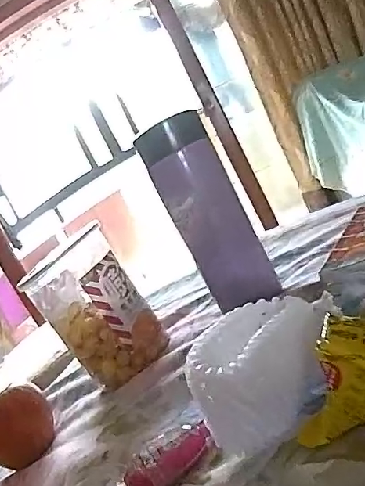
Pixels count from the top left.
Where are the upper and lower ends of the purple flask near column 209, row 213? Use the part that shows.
column 164, row 119 and column 256, row 308
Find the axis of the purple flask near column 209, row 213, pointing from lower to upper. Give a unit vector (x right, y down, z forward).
x=-0.47, y=-0.87, z=-0.12
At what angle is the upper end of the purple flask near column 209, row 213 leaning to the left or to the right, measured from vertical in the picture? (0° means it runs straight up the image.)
To the left by 26 degrees.
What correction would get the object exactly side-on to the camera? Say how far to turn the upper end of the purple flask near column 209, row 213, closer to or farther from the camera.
Turn it farther from the camera by 5 degrees.
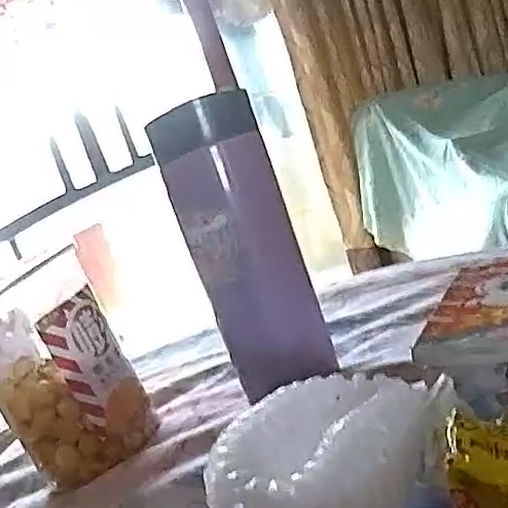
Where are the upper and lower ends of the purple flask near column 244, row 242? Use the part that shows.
column 195, row 99 and column 295, row 387
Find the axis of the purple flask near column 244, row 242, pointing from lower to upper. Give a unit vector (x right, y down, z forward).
x=-0.33, y=-0.94, z=-0.11
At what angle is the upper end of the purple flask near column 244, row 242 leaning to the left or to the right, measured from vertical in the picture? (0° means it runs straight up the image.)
To the left by 19 degrees.
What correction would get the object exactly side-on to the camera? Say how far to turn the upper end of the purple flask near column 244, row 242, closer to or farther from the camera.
Turn it farther from the camera by 5 degrees.
